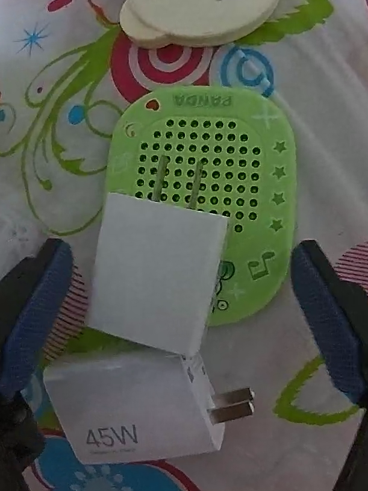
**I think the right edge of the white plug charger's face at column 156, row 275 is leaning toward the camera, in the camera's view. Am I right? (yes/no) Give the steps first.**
Normal (right, down, forward): [-0.20, 0.04, -0.98]
Result: Yes

